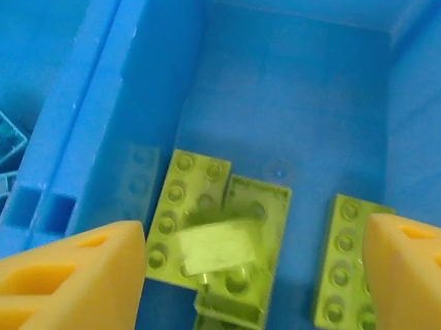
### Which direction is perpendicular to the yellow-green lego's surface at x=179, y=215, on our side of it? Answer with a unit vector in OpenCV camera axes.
(-0.04, -0.19, -0.98)

